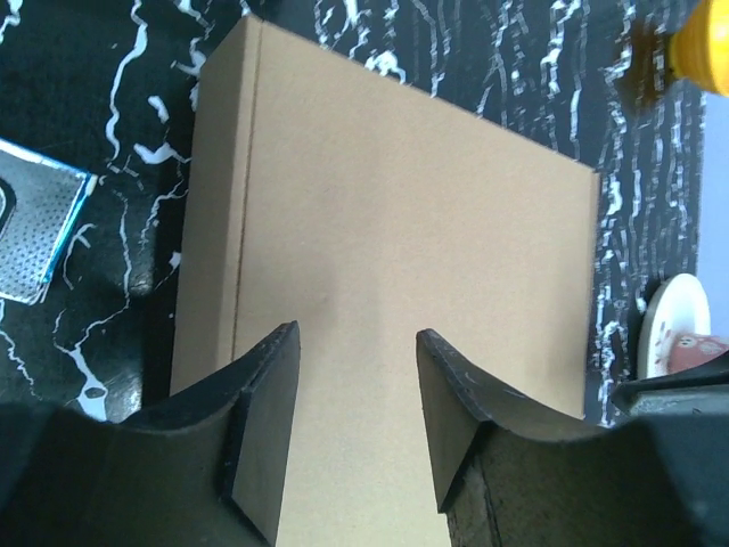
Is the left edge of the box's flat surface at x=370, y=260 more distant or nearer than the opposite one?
Nearer.
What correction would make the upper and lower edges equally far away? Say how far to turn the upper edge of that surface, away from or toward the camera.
0 degrees.
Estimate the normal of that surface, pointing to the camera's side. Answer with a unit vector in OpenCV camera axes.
x=0.59, y=0.02, z=-0.81
